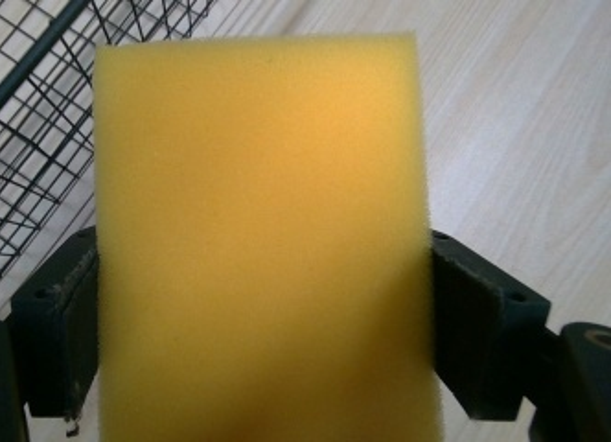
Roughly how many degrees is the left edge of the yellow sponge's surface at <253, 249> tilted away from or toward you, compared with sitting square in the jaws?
Away by 1 deg
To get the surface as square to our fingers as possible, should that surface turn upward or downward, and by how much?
Turn it down by 19 deg
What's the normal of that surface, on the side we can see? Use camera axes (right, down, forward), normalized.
x=0.18, y=-0.02, z=-0.98
